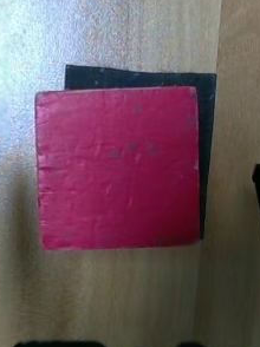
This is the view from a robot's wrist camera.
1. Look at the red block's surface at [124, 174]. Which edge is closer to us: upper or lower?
the upper edge
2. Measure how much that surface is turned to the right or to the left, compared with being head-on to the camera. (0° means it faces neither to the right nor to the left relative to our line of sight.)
to the right by 4 deg
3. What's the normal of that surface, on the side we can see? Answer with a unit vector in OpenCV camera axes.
x=0.08, y=0.14, z=-0.99
